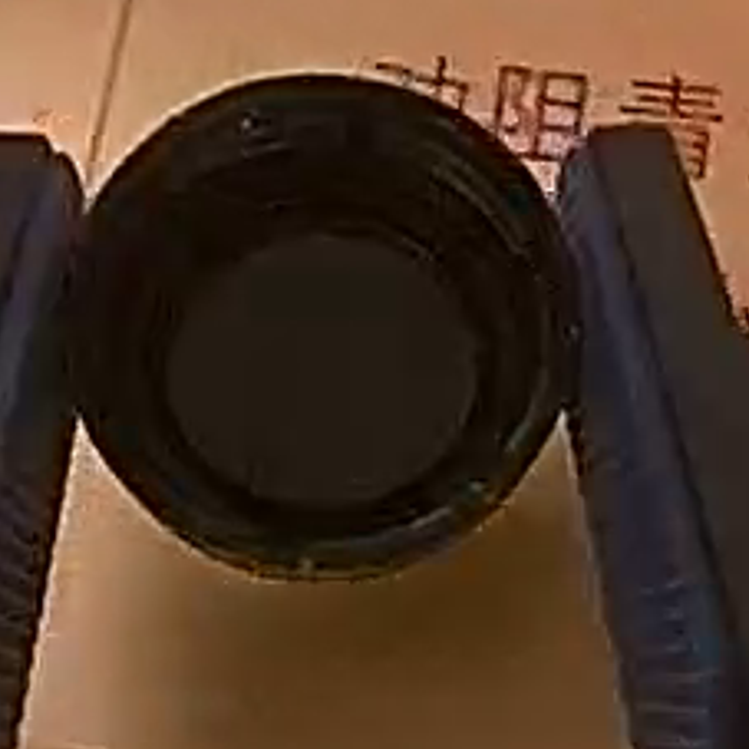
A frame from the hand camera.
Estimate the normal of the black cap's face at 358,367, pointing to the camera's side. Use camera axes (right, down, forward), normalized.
x=-0.10, y=0.16, z=-0.98
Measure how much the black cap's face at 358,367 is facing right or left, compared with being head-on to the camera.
left by 6°
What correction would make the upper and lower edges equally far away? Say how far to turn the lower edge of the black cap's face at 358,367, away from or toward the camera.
turn it toward the camera by 9°
